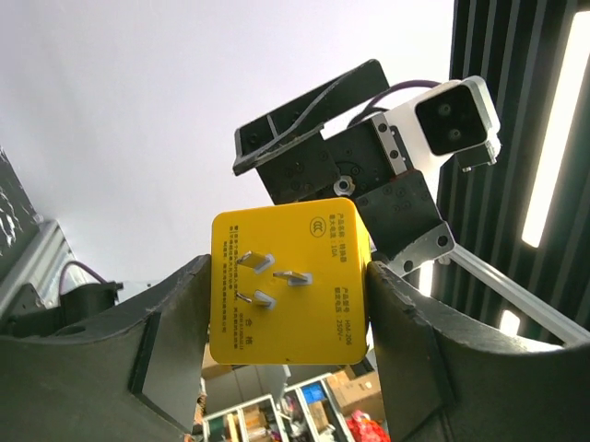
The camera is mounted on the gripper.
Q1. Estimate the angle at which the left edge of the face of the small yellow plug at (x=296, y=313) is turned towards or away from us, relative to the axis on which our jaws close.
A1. Away by 15°

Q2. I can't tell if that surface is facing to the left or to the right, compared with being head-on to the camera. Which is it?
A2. Left

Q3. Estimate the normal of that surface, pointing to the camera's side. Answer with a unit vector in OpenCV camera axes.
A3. [-0.25, -0.27, -0.93]

